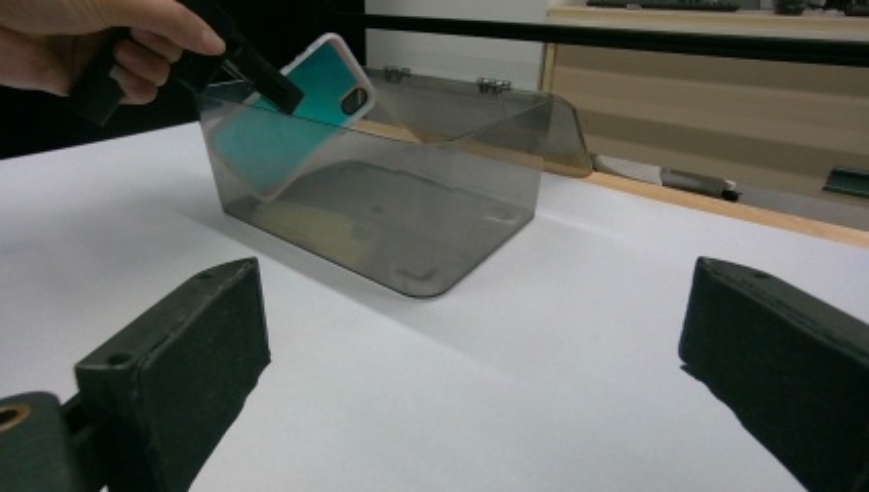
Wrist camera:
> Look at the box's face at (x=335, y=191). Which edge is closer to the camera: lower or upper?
Upper
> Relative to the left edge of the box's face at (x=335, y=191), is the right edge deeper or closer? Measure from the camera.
Closer
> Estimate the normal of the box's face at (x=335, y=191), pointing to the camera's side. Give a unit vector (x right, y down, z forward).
[-0.57, 0.41, -0.71]
